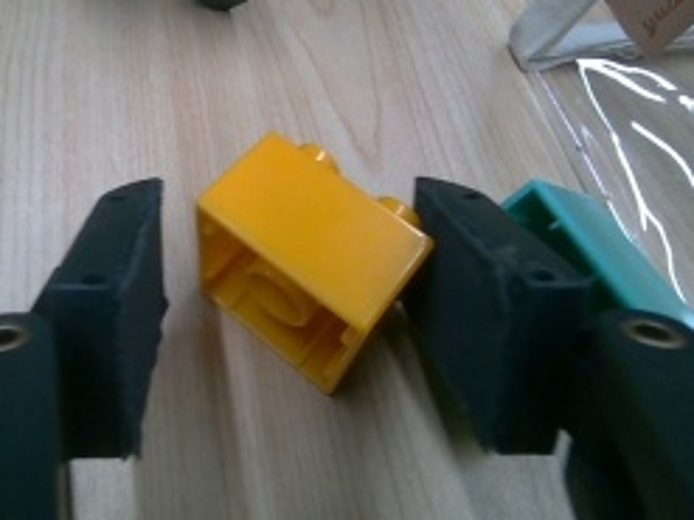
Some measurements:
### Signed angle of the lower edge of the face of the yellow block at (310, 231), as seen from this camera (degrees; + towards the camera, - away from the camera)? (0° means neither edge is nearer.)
31

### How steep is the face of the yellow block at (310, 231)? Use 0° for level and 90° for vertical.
2°

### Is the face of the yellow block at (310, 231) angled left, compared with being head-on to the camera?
Nope

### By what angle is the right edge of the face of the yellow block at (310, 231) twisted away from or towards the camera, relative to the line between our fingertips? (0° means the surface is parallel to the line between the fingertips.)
Away from the camera by 2°

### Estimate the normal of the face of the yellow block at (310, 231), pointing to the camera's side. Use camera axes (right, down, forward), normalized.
(0.19, -0.47, -0.86)

